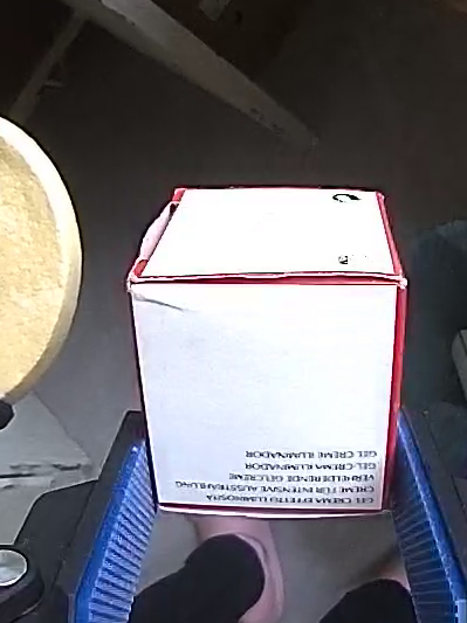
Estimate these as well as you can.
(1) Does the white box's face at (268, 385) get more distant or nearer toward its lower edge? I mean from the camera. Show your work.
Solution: Normal (right, down, forward): (-0.11, 0.45, -0.89)
Result: more distant
